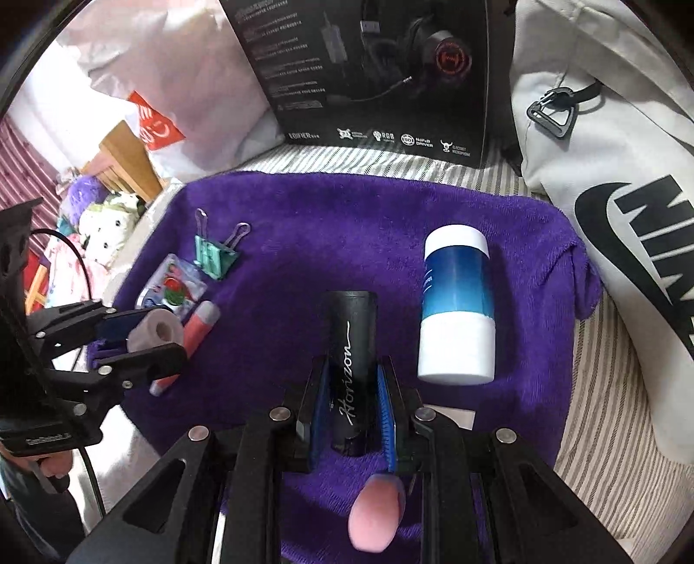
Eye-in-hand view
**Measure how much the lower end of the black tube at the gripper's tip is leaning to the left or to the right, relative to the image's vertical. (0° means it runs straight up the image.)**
0 deg.

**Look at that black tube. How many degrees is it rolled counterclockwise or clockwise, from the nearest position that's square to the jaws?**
0 deg.

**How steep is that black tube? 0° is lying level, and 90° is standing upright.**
29 deg.

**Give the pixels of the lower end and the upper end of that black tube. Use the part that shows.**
(352, 456) and (352, 291)

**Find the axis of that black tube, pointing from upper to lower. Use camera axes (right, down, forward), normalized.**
(0.00, 1.00, 0.01)

